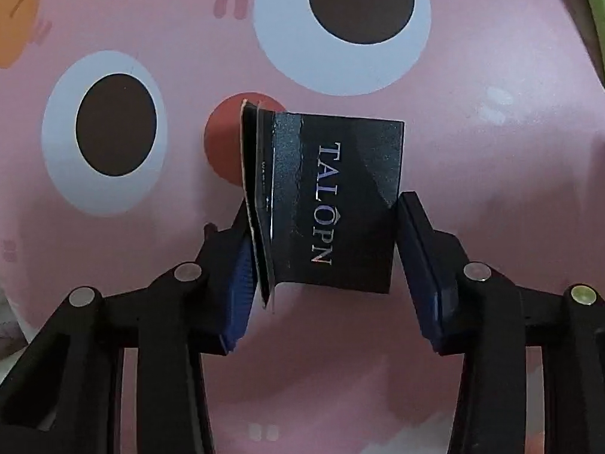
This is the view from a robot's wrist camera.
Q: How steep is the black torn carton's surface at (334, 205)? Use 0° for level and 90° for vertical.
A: 7°
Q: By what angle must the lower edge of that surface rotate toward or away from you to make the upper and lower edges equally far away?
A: turn it 13° toward me
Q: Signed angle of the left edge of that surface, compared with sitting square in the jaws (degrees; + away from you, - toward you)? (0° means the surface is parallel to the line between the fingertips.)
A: 2
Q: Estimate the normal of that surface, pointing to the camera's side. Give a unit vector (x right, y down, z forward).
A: (-0.09, 0.29, -0.95)
